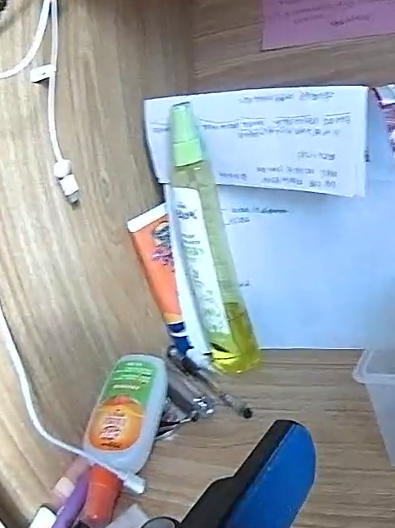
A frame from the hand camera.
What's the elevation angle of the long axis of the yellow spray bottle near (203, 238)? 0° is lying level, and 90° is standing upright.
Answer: 87 degrees
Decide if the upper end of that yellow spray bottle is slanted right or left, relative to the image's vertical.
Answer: left
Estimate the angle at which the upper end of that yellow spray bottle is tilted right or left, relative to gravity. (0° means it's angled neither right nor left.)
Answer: right by 1 degree
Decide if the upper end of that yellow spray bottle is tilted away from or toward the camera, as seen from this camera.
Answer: toward
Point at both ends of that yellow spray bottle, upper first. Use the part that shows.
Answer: (180, 102) and (242, 371)
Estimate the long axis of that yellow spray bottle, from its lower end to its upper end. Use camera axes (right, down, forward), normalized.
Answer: x=-0.27, y=-0.93, z=-0.26
